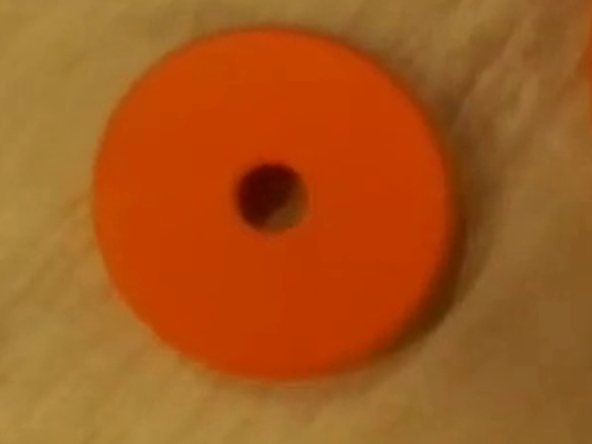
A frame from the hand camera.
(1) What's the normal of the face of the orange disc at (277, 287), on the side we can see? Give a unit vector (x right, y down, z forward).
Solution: x=-0.09, y=0.03, z=-1.00
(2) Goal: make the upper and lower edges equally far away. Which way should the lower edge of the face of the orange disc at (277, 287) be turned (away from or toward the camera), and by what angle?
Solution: turn it 4 degrees toward the camera
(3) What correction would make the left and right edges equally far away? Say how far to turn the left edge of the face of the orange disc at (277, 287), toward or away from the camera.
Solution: turn it 6 degrees toward the camera
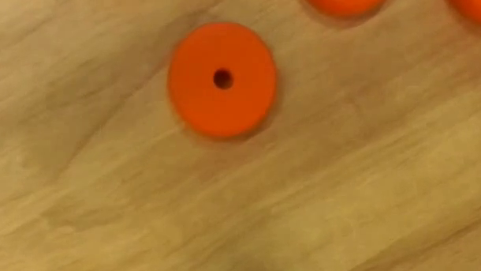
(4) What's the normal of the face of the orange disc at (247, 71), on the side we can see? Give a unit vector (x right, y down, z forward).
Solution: x=0.12, y=-0.09, z=-0.99
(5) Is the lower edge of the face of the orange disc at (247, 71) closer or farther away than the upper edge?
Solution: closer
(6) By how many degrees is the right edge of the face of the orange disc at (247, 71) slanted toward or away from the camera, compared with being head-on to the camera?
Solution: 8 degrees away
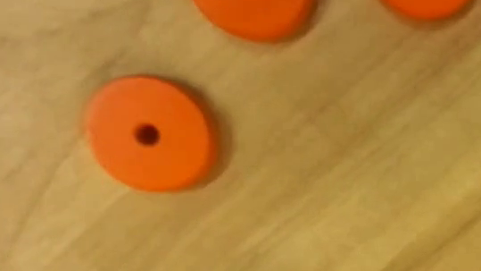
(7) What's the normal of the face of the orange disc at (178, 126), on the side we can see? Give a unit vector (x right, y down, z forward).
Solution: x=-0.24, y=0.03, z=-0.97
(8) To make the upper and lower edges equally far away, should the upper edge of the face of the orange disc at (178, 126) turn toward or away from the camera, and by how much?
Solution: turn it 1 degree away from the camera
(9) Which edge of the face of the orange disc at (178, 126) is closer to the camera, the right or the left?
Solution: right
